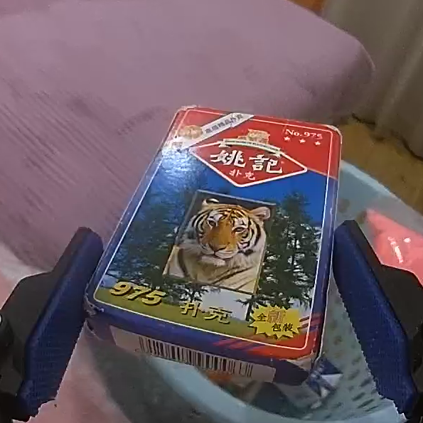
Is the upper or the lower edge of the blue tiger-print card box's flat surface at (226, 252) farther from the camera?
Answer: the upper edge
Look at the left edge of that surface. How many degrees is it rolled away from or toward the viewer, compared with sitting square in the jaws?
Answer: 1° toward the viewer
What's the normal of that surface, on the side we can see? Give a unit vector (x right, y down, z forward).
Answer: [0.02, -0.60, -0.80]
